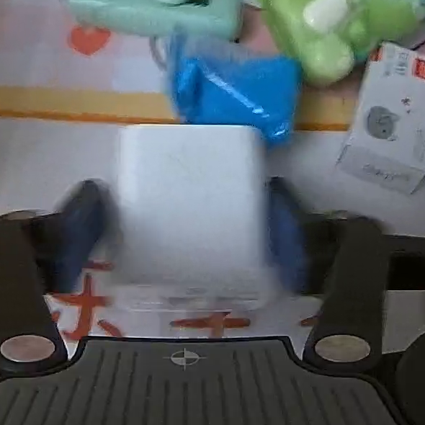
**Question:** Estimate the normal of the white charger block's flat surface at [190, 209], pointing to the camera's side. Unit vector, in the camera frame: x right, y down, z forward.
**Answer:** (0.03, -0.36, -0.93)

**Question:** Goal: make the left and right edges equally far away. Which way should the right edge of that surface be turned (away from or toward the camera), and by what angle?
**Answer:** 0°

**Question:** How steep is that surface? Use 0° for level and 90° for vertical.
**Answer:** 5°

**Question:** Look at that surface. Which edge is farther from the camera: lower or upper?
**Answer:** upper

